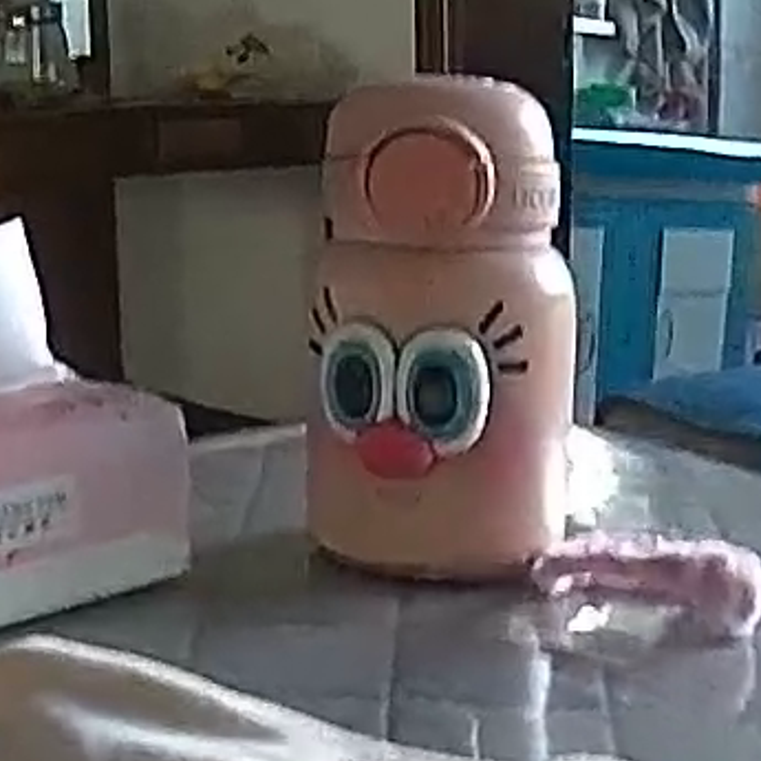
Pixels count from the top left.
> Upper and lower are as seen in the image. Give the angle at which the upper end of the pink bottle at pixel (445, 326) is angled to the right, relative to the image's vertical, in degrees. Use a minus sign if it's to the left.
2
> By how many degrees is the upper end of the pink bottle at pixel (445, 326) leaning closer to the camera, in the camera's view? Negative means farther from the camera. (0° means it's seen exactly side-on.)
3
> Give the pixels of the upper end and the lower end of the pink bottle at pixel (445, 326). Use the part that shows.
(451, 76) and (435, 577)
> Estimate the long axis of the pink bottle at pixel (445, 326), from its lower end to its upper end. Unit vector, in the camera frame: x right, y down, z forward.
x=0.04, y=-1.00, z=-0.08
